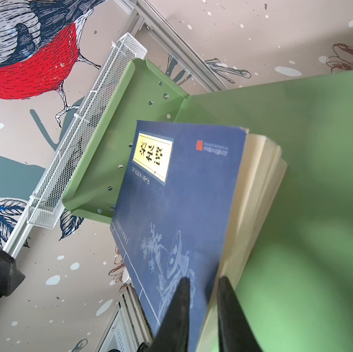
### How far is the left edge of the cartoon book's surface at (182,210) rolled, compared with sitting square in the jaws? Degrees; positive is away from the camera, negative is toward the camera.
53

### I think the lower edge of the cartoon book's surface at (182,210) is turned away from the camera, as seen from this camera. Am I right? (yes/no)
No.

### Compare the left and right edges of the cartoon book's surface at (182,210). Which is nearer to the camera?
The right edge.

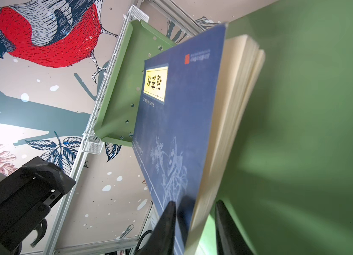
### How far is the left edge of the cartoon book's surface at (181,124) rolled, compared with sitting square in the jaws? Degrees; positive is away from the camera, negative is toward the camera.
59

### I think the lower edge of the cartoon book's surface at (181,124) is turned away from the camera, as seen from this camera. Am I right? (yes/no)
No.

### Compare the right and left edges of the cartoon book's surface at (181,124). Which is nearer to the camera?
The right edge.

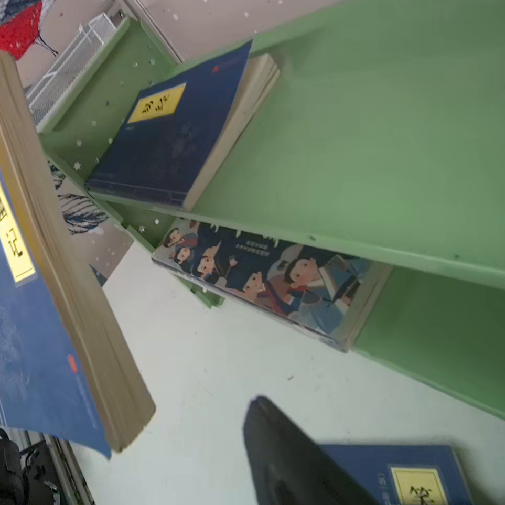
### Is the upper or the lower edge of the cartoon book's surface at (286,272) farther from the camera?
The upper edge.

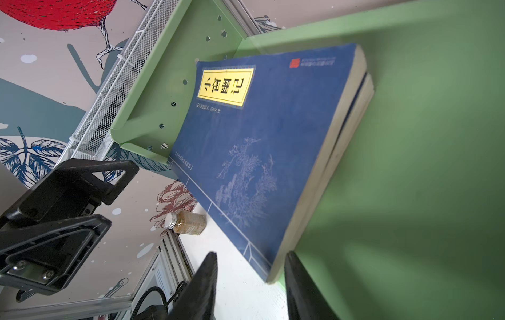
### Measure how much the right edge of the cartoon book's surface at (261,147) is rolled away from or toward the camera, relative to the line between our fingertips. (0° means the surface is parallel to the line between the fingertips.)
44° toward the camera.

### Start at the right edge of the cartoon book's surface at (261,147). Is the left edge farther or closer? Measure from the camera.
Farther.

